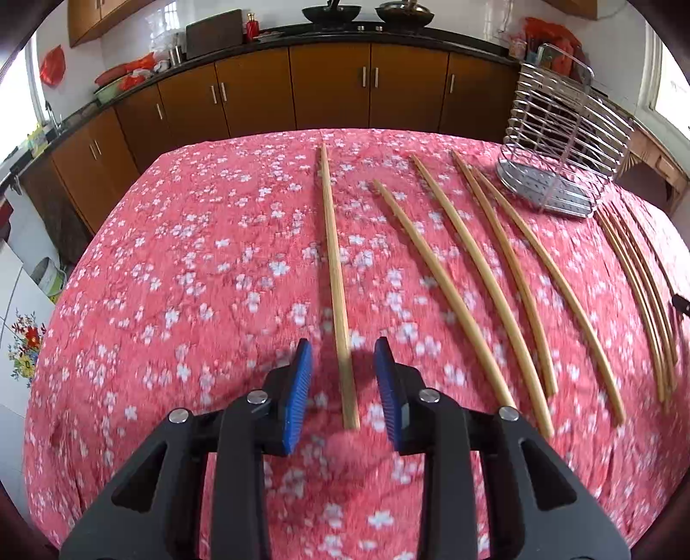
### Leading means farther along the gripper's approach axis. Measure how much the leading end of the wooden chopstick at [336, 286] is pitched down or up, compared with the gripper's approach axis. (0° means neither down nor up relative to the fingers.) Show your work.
Ends: upper [322, 142]; lower [352, 429]
Axis, lower to upper (right, down, forward): x=-0.10, y=-0.80, z=0.59
Fingers: x=-0.01, y=-0.26, z=0.96
Result: Up by 39°.

